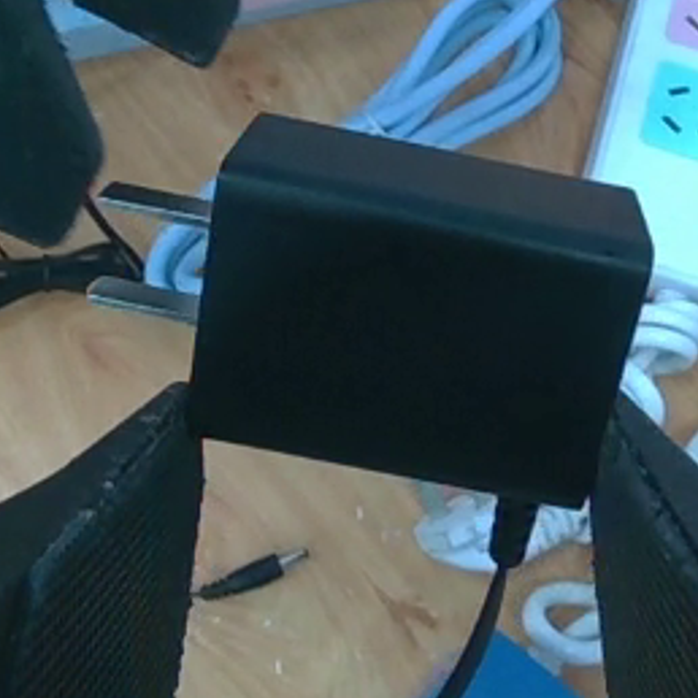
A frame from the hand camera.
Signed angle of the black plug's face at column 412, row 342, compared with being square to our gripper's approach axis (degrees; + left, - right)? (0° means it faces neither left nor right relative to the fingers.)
3

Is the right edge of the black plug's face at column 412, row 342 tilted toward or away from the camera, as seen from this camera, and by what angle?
5 degrees toward

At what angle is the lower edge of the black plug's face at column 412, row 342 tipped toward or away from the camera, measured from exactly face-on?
23 degrees away

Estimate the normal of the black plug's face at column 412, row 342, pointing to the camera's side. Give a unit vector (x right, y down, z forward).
x=-0.13, y=0.39, z=-0.91

